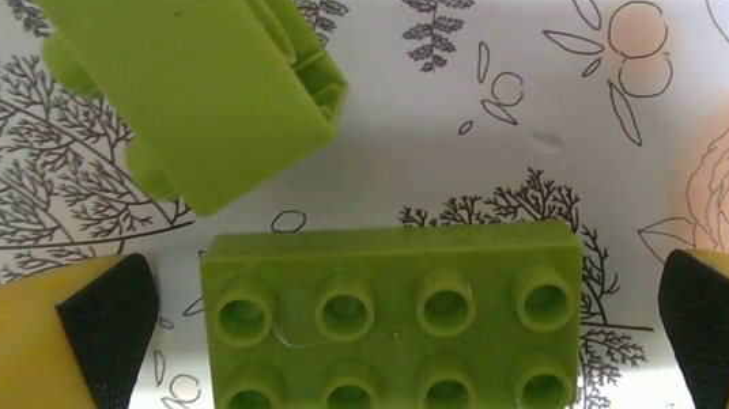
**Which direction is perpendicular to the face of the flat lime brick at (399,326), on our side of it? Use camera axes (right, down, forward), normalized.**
x=-0.02, y=0.36, z=-0.93

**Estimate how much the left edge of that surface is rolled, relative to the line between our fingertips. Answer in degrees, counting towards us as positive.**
2

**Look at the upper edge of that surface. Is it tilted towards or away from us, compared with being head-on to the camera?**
towards us

